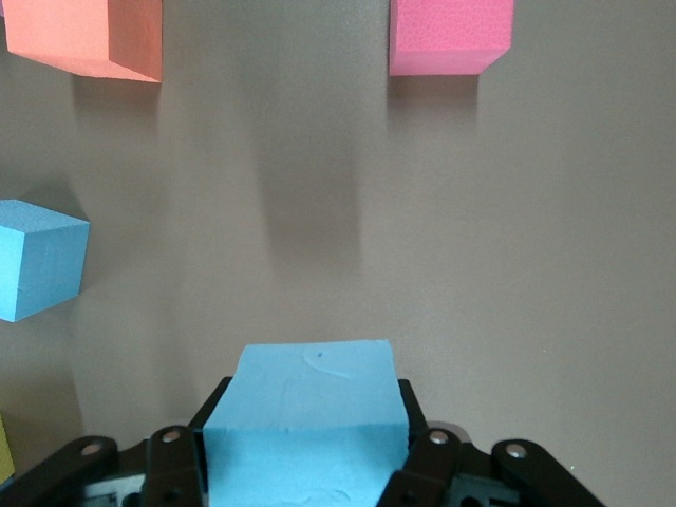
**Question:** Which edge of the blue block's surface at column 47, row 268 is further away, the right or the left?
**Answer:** The right edge

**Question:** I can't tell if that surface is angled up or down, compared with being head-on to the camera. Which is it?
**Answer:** Down

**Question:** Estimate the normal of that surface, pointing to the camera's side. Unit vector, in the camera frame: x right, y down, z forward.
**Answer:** x=0.95, y=0.30, z=-0.04

